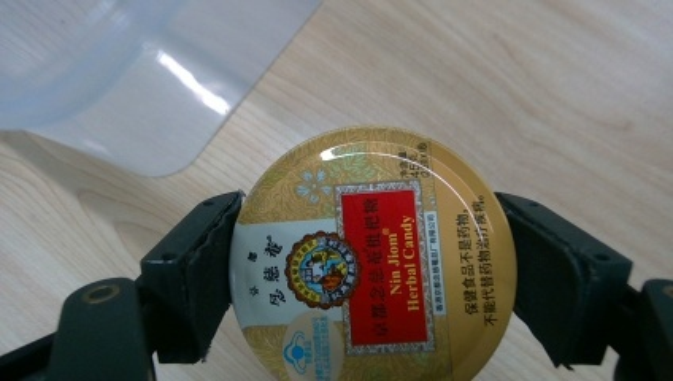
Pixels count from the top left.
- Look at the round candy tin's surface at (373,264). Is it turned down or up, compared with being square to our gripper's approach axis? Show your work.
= Normal (right, down, forward): x=-0.03, y=-0.12, z=-0.99
Fingers: x=-0.01, y=-0.31, z=0.95
Result: Up.
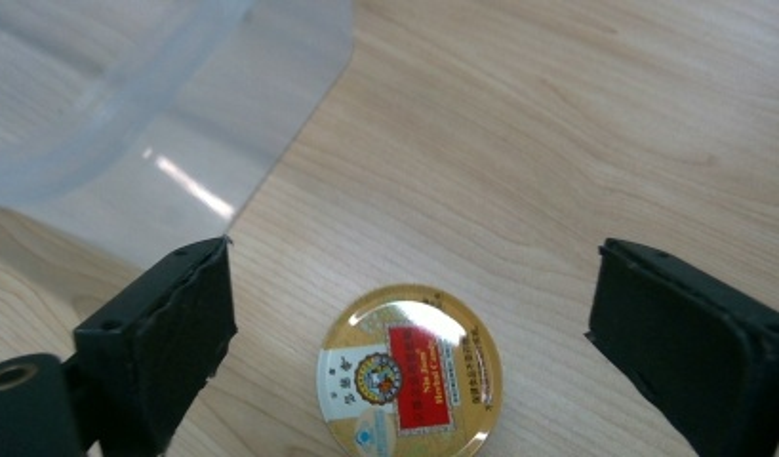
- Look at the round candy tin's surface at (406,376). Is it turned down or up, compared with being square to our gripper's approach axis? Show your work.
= Normal (right, down, forward): x=0.03, y=-0.38, z=-0.92
Fingers: x=-0.04, y=-0.31, z=0.95
Result: Up.
